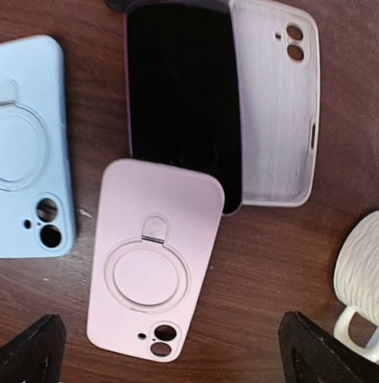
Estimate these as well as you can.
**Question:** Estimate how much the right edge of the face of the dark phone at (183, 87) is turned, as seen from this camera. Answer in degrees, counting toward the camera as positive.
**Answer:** 0

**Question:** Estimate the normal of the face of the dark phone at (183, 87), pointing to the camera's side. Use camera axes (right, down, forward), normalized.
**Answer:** (0.02, 0.18, -0.98)

